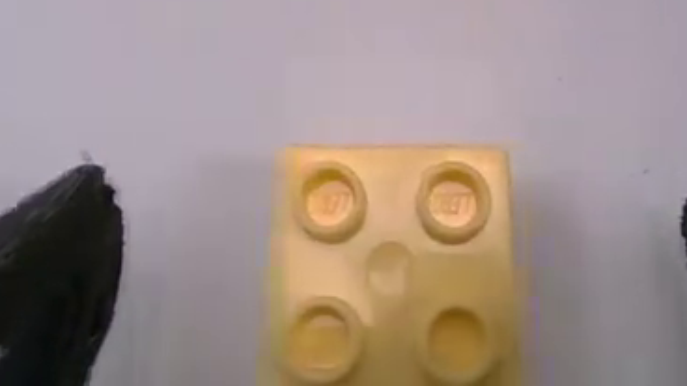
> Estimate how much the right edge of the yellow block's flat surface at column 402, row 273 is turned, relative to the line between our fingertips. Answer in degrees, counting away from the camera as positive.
-2
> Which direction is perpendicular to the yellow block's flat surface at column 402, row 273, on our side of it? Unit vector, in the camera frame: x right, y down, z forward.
(-0.10, -0.08, -0.99)
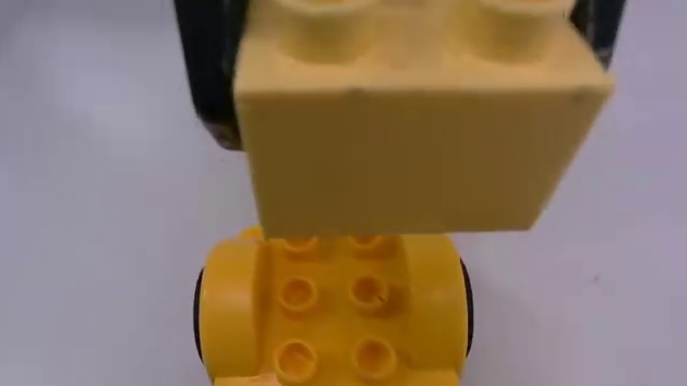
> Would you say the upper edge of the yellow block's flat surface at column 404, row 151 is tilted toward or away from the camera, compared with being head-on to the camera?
Toward.
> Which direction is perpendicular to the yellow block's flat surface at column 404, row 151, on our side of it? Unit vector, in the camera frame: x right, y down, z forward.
(0.03, 0.67, -0.74)
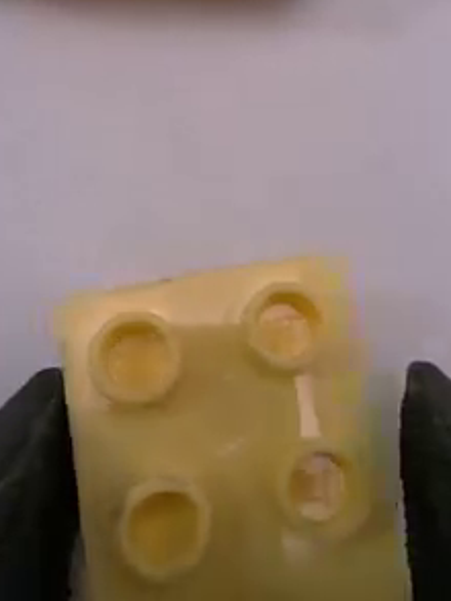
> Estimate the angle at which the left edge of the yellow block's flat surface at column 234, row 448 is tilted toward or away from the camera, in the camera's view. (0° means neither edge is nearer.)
Toward by 8 degrees.
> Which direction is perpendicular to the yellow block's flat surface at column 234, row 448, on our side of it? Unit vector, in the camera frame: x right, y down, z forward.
(0.13, -0.13, -0.98)
